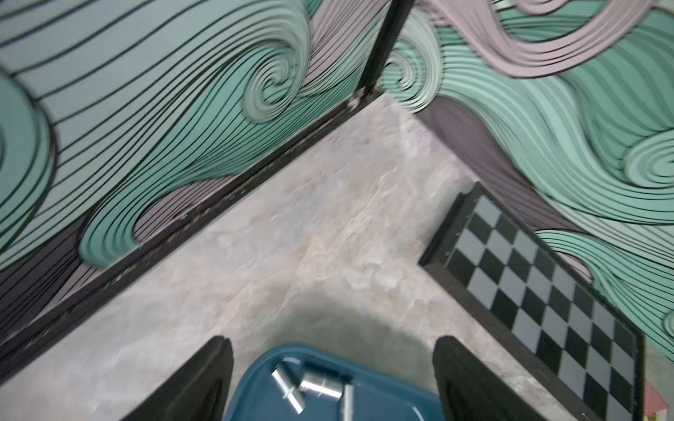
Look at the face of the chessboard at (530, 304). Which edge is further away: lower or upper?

Upper.

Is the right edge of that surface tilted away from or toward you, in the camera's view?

Away.

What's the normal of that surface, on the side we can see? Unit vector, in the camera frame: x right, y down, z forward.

[0.29, -0.41, -0.86]

